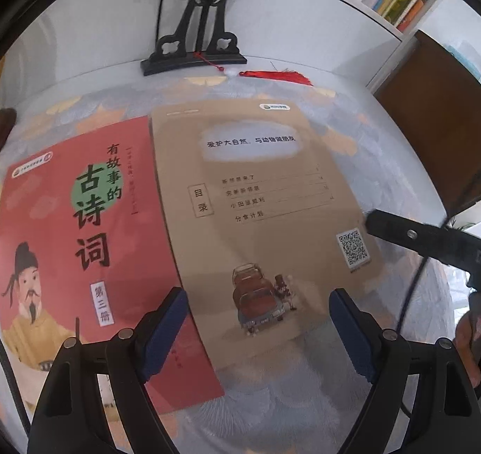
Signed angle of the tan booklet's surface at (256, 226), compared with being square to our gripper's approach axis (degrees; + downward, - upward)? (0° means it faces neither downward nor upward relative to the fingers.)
-38
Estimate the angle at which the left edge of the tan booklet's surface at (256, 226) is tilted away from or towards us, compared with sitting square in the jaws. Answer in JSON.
{"direction": "towards", "degrees": 14}
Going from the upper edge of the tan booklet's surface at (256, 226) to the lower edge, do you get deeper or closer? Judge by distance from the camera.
Closer.
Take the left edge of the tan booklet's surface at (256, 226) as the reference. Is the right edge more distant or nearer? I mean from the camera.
More distant.
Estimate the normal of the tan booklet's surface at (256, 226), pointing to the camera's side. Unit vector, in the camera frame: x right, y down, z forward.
x=0.19, y=-0.39, z=-0.90
